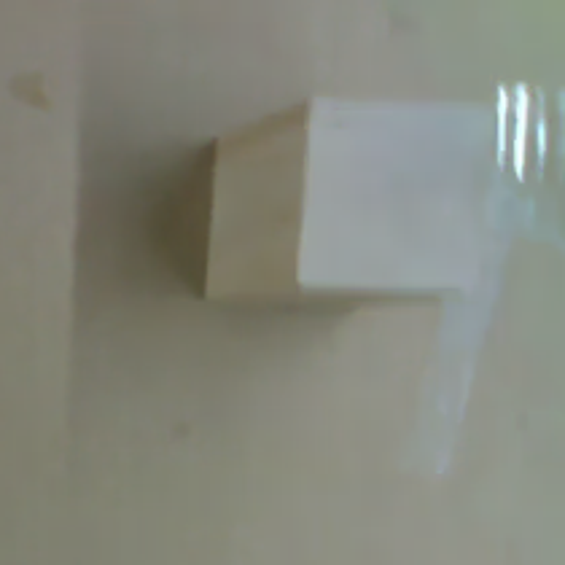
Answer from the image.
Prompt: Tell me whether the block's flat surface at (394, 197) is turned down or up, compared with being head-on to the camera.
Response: up

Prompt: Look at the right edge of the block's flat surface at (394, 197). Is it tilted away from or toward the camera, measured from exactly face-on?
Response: away

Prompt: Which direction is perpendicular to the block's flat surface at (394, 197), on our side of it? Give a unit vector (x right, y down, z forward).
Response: (0.48, -0.07, -0.87)

